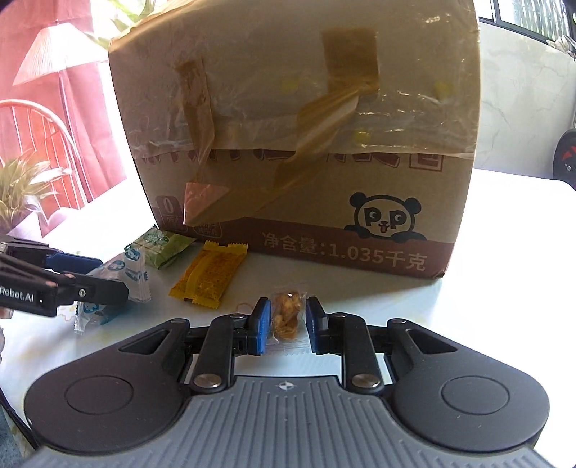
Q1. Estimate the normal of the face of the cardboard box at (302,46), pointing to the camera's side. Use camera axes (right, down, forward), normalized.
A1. x=-0.38, y=0.58, z=-0.72

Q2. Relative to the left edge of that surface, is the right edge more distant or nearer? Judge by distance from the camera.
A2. Nearer

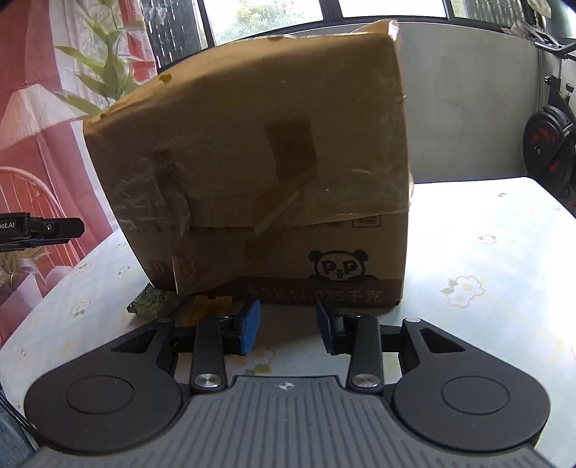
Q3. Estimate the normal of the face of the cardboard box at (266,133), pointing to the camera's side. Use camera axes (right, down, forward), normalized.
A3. x=-0.26, y=0.57, z=-0.78

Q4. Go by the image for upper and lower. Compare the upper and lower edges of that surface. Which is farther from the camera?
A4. The lower edge

